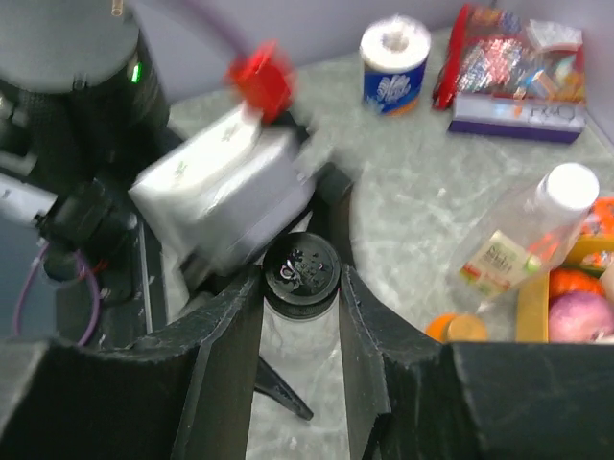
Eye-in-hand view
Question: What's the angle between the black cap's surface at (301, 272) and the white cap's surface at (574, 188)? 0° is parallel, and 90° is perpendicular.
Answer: 12°.

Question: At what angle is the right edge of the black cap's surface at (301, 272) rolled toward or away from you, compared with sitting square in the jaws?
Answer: Away from me by 1°.

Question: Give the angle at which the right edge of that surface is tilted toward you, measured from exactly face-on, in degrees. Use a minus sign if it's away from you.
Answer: 2

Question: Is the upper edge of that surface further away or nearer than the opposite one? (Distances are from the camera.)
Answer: Further away.

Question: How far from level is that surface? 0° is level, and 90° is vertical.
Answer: 5°.

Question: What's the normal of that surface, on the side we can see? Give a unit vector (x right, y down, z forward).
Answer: [-0.02, -0.38, -0.92]

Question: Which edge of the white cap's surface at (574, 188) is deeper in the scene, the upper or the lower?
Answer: The upper edge.

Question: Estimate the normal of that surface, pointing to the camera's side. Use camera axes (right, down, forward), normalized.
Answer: [-0.13, -0.22, -0.97]

